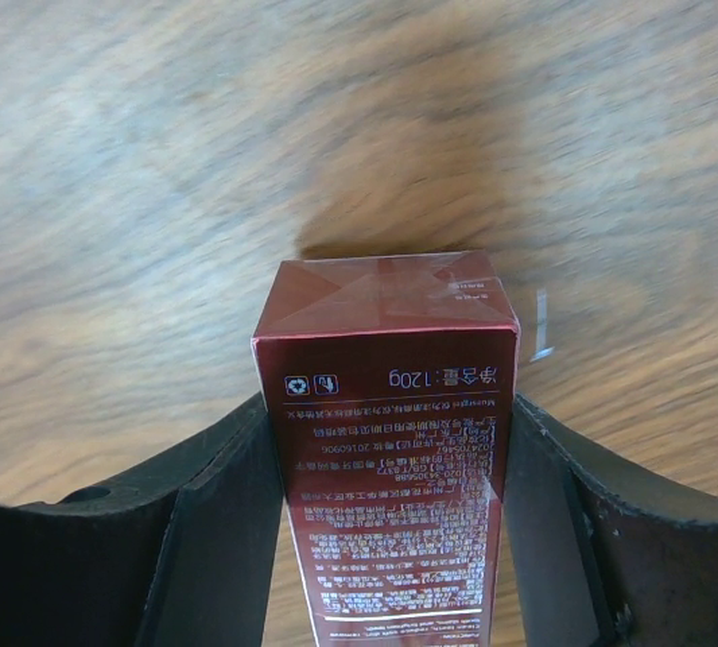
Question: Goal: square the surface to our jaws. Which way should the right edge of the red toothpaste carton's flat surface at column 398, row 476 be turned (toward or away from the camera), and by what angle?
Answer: turn it toward the camera by 2 deg

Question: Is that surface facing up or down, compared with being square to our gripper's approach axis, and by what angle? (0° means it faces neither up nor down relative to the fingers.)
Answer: up by 20 deg

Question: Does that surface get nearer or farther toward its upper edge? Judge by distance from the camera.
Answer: nearer

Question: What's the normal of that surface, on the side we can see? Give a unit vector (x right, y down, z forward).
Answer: x=-0.03, y=0.48, z=-0.87

